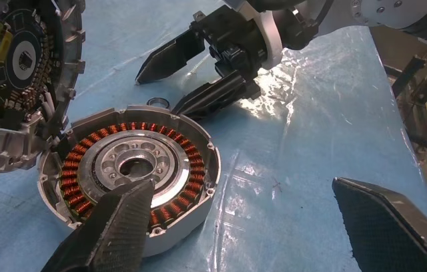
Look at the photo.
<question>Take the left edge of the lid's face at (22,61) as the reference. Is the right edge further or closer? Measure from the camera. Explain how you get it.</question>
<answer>Normal (right, down, forward): x=0.97, y=0.23, z=-0.01
Result: Further.</answer>
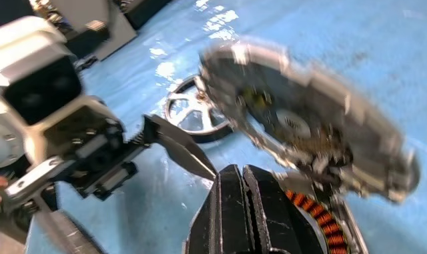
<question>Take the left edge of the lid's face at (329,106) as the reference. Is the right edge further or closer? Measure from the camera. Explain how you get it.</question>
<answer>Normal (right, down, forward): x=-0.57, y=0.81, z=-0.16
Result: Closer.</answer>
